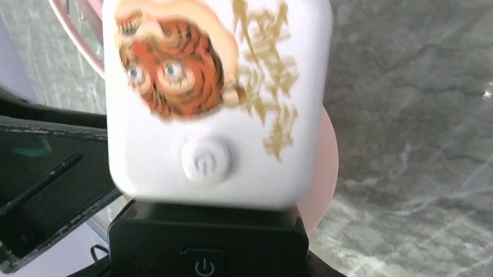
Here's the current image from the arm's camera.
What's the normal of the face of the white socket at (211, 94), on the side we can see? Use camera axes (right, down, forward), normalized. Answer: x=-0.01, y=0.20, z=-0.98
